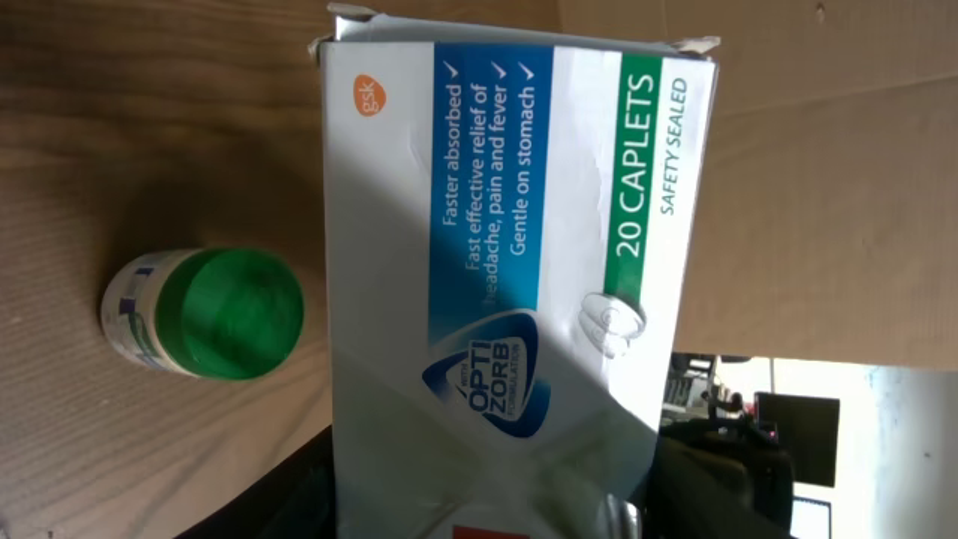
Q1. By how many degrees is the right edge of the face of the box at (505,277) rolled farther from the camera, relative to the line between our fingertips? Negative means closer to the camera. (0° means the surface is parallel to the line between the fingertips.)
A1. -1

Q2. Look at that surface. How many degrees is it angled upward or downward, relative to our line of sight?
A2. 12 degrees down

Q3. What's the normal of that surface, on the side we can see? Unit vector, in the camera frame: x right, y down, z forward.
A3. x=-0.02, y=0.19, z=-0.98

